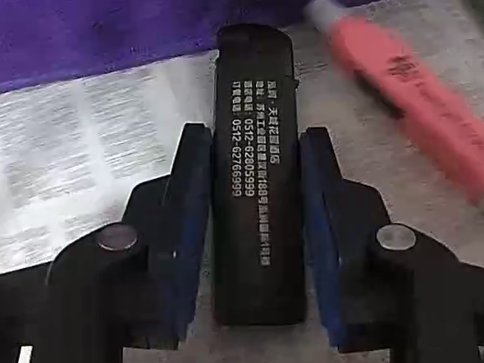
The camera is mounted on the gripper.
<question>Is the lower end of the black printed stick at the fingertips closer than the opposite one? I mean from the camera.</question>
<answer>Yes</answer>
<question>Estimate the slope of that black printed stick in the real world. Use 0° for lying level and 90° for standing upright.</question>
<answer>1 degree</answer>
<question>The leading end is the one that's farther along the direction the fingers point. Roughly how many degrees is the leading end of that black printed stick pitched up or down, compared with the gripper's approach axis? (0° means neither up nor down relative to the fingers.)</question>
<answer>Up by 36 degrees</answer>
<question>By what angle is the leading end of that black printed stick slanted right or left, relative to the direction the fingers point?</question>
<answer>Right by 1 degree</answer>
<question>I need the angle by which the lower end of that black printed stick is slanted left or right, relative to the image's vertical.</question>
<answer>0 degrees</answer>
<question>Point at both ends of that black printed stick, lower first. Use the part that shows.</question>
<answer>254,327 and 256,24</answer>
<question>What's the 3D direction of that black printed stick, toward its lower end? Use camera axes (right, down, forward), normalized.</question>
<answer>x=-0.02, y=0.94, z=-0.33</answer>
